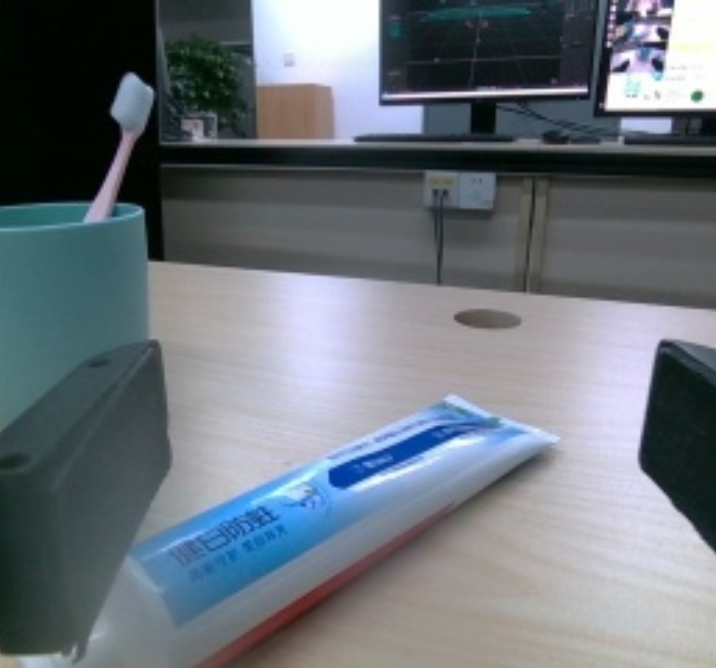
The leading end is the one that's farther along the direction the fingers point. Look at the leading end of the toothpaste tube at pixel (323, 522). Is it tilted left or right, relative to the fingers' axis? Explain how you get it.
Ends: right (535, 404); left (77, 658)
Axis, left to right (right, down, forward): [0.65, -0.16, 0.74]
Fingers: [-0.01, -0.31, 0.95]
Result: right
